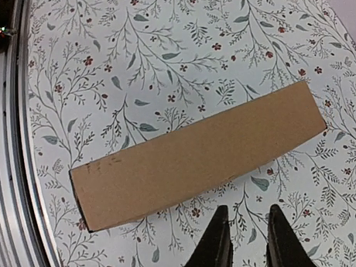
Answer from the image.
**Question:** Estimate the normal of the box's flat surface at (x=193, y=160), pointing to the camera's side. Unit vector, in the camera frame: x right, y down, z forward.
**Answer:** x=0.02, y=-0.16, z=-0.99

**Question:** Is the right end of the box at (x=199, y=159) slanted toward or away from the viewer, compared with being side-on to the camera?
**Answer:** Away from the viewer.

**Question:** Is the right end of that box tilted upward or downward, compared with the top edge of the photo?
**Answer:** Upward.

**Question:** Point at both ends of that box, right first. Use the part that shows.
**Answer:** (x=315, y=103) and (x=79, y=207)

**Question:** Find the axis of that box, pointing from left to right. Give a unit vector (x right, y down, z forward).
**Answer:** x=0.92, y=-0.38, z=0.08

